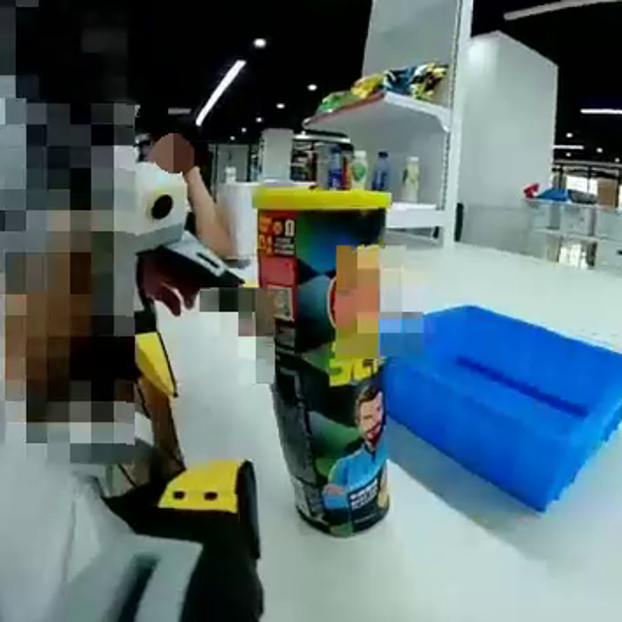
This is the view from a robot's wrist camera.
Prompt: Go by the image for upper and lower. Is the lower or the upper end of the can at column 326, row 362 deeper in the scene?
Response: lower

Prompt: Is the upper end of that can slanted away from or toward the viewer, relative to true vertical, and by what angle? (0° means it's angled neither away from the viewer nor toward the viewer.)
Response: 1 degree away

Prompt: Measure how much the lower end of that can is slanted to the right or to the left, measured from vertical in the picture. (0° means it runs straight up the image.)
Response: 3 degrees right

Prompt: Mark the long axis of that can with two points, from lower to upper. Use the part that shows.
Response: column 347, row 534 and column 326, row 187

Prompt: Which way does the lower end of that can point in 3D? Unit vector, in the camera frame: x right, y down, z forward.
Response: x=0.03, y=0.95, z=0.30

